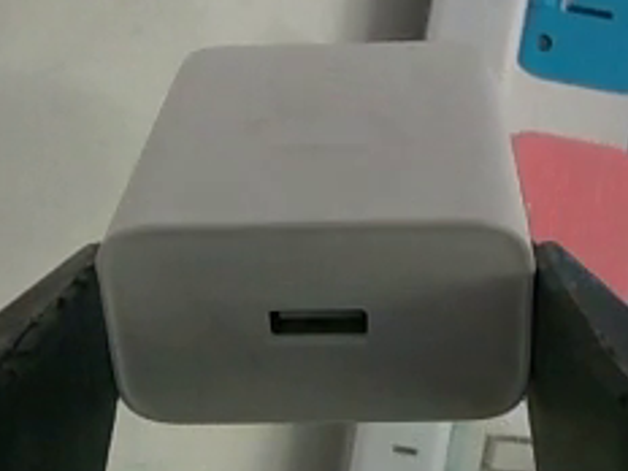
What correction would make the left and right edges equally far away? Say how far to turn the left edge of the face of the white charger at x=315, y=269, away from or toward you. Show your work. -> Normal (right, down, forward): x=-0.07, y=0.54, z=-0.84
Result: Turn it 5 degrees toward me
